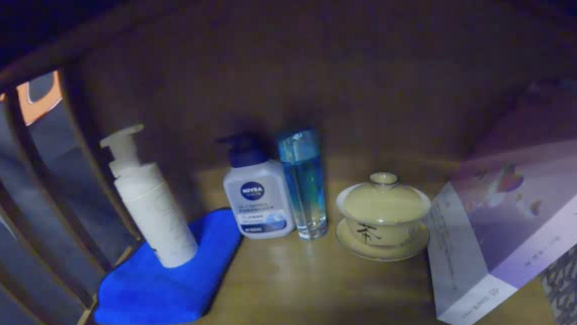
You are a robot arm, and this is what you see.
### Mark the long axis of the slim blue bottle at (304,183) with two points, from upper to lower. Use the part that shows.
(295,129) and (314,238)

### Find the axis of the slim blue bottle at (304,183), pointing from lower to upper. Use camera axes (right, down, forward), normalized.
(-0.16, -0.89, -0.43)

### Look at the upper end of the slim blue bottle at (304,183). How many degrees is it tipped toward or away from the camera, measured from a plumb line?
4 degrees toward

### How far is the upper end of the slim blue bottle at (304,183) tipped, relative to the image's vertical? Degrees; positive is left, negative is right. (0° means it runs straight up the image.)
10

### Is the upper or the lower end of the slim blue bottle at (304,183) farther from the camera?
lower

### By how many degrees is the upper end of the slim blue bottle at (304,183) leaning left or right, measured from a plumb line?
0 degrees

